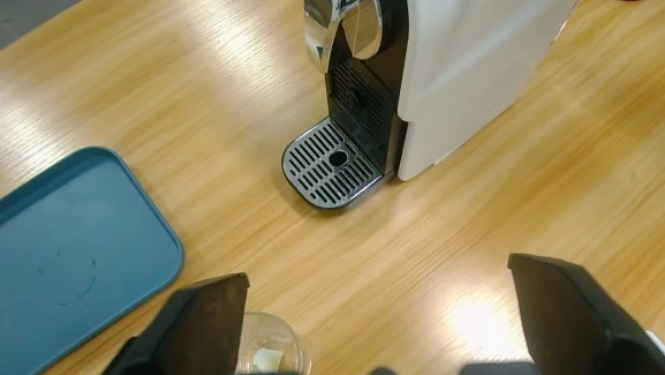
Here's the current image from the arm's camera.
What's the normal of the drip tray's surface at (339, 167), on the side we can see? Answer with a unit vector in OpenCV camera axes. (-0.06, -0.44, -0.89)
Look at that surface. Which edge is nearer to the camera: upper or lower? lower
